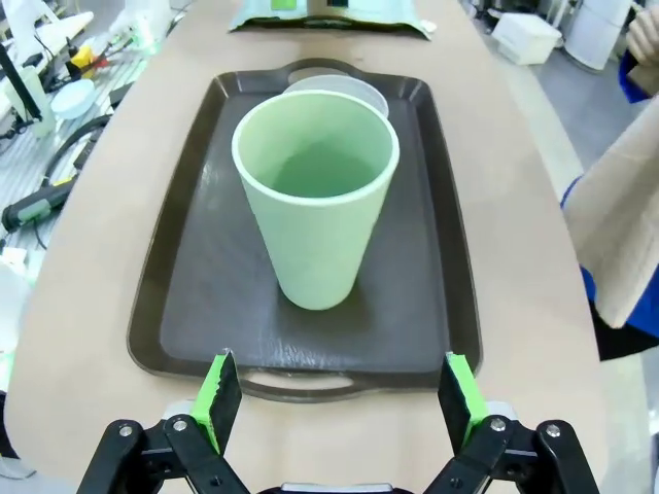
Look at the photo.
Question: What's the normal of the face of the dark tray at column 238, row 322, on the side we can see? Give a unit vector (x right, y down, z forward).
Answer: x=0.02, y=-0.52, z=-0.85

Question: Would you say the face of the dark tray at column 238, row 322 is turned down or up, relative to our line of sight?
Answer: Up.

